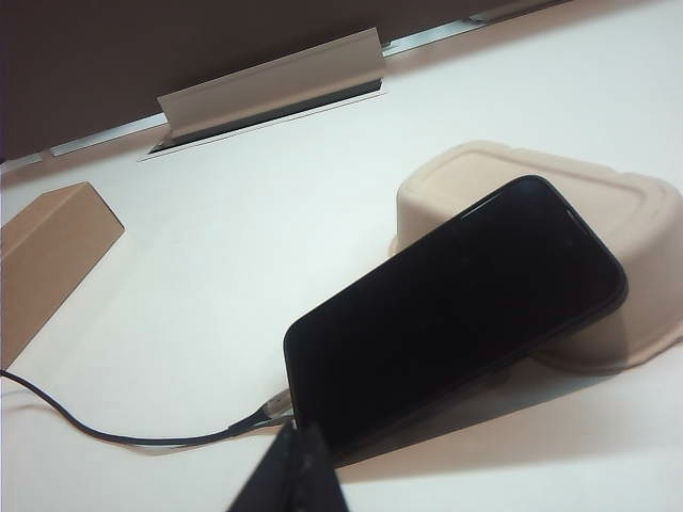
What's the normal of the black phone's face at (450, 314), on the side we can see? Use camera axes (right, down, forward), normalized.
[-0.54, -0.46, -0.70]

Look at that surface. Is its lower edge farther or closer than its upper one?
closer

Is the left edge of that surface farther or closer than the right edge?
farther

